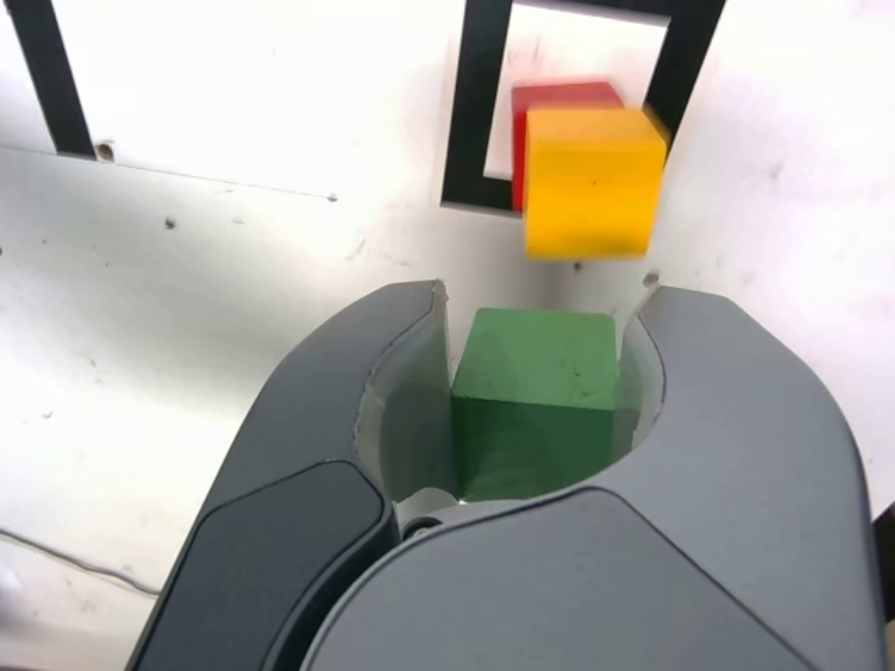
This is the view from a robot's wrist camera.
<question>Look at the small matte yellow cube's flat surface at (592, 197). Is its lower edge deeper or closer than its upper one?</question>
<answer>deeper</answer>
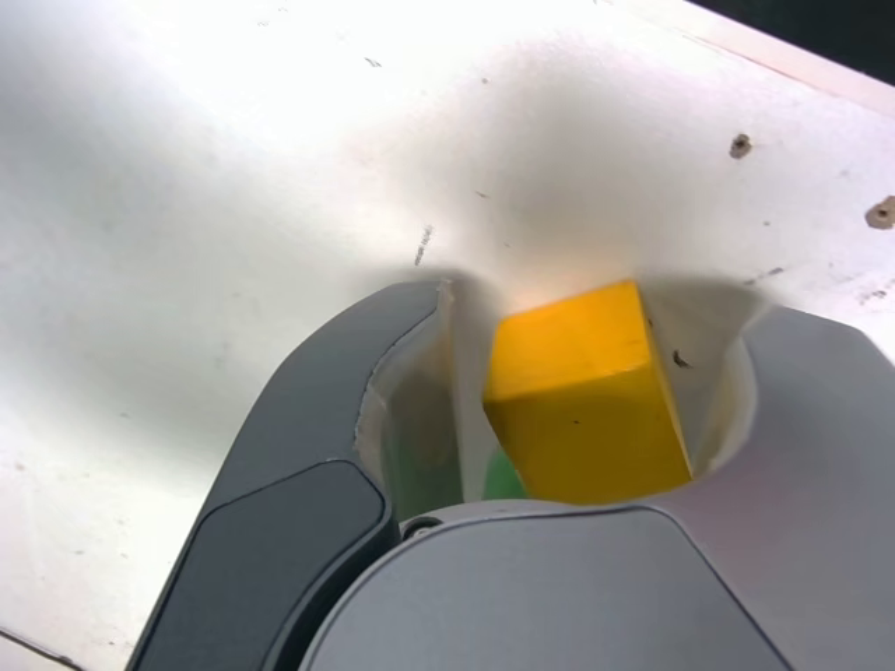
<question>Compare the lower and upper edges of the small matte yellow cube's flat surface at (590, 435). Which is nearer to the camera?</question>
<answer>upper</answer>
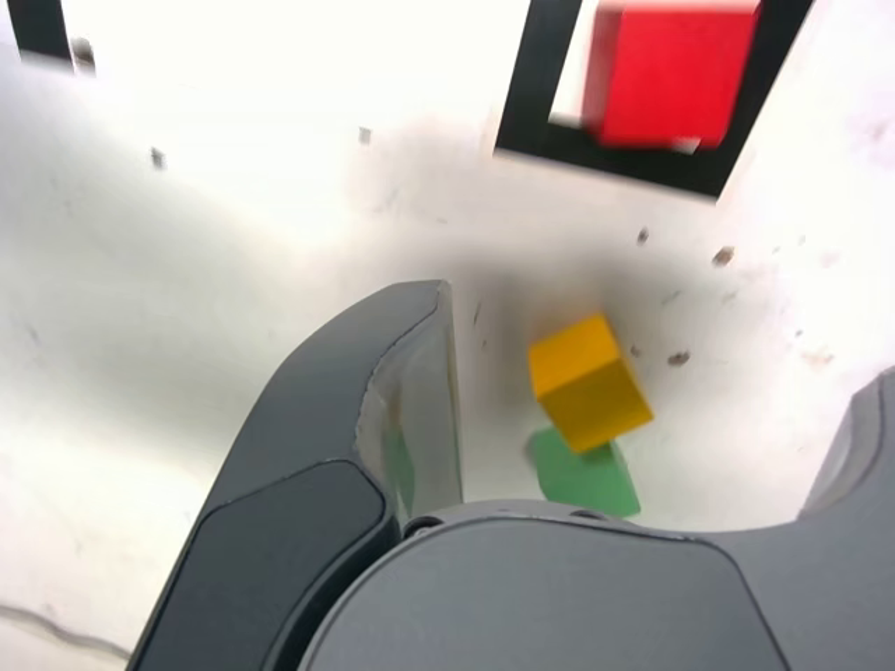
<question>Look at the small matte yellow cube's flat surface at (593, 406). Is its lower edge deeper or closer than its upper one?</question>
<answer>deeper</answer>
